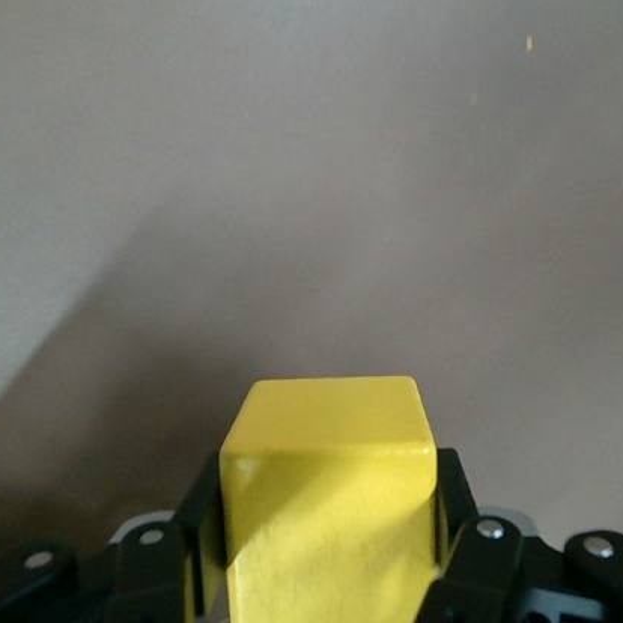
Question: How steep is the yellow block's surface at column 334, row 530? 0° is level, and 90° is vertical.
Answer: 11 degrees

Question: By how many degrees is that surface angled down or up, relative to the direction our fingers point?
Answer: 0 degrees

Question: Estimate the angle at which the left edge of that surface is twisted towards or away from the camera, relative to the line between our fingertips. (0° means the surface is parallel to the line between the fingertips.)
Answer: Towards by 2 degrees

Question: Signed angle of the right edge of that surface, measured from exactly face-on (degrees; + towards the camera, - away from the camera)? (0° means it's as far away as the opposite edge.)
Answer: 1

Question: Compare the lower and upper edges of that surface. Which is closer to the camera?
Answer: Upper

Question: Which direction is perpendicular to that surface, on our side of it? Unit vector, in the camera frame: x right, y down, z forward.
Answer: x=-0.07, y=0.20, z=-0.98

